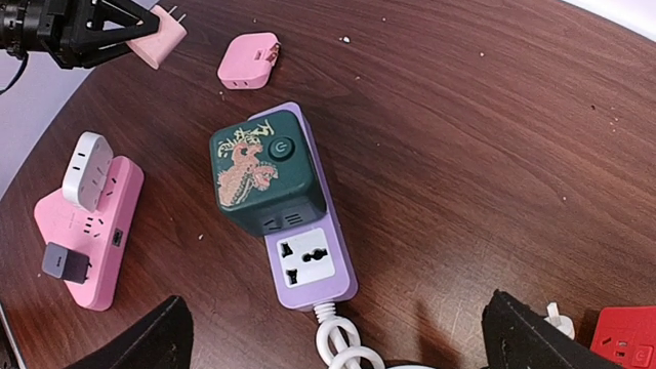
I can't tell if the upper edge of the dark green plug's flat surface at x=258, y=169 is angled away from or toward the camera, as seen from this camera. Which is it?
away
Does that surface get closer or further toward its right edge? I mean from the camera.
closer
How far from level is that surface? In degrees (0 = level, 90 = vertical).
6 deg
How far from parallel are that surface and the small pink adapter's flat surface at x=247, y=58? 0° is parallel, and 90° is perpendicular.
5 deg
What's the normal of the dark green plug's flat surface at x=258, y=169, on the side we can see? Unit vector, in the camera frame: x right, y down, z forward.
(-0.12, -0.36, -0.92)
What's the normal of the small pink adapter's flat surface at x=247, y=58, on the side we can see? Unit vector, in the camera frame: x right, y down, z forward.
(-0.20, -0.36, -0.91)
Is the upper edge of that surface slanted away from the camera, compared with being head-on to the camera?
yes
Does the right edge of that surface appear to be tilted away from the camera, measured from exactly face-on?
no
